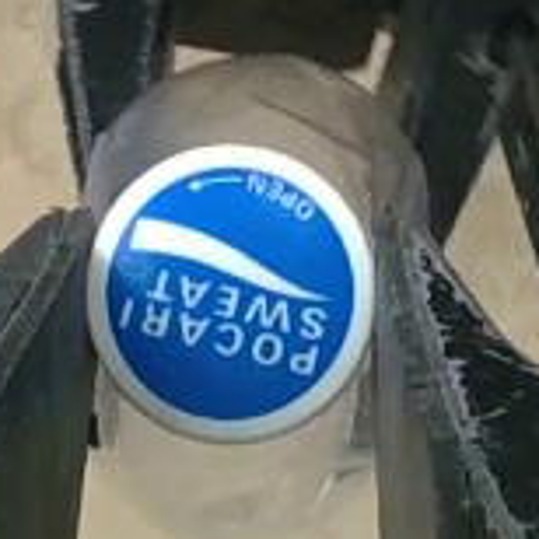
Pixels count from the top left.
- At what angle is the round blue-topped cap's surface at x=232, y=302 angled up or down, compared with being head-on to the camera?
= down by 7°
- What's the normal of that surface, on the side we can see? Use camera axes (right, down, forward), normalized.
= x=0.01, y=0.10, z=-1.00
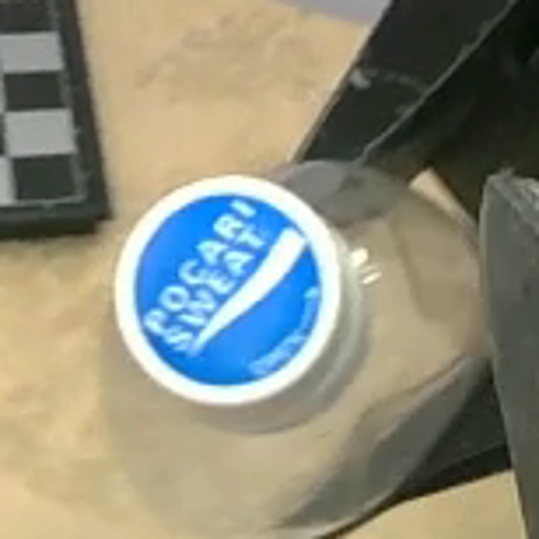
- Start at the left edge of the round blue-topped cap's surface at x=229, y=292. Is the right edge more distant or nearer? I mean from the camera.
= nearer
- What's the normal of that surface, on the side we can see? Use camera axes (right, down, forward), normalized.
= x=-0.13, y=-0.15, z=-0.98
